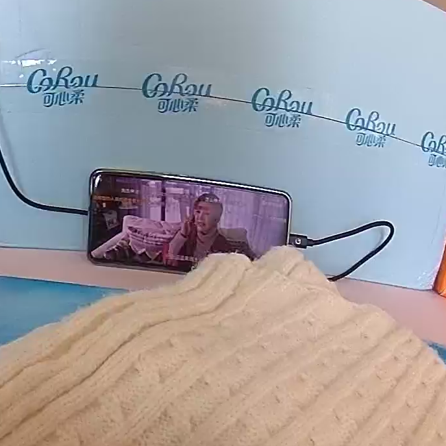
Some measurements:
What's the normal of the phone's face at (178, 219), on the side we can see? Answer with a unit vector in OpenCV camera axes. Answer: x=0.18, y=0.04, z=-0.98
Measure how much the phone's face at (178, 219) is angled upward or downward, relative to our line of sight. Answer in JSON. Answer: {"direction": "down", "degrees": 2}
